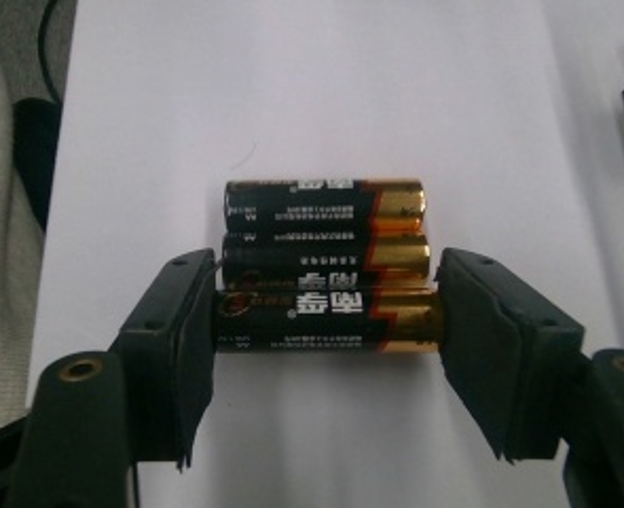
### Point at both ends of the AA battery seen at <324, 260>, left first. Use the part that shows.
<223, 259> and <428, 261>

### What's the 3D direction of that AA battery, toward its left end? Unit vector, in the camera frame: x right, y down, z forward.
x=-1.00, y=-0.01, z=-0.02

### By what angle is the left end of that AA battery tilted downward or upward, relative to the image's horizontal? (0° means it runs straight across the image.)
0°.

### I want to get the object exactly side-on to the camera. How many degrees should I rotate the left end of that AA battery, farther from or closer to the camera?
Turn it farther from the camera by 3°.

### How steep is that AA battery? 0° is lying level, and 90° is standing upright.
1°.

